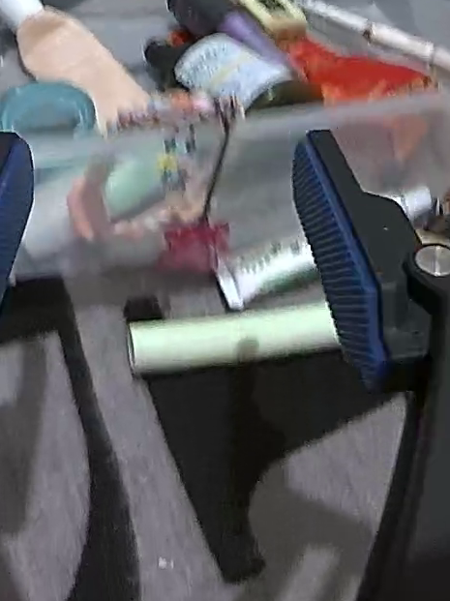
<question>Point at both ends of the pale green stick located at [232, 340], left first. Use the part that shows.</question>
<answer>[129, 351] and [335, 321]</answer>
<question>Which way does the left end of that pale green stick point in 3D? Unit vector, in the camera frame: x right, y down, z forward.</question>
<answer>(-0.94, 0.11, -0.34)</answer>
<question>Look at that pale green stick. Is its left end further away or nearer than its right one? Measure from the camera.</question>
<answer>Nearer</answer>
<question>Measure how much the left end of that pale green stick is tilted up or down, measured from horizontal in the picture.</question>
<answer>8 degrees down</answer>
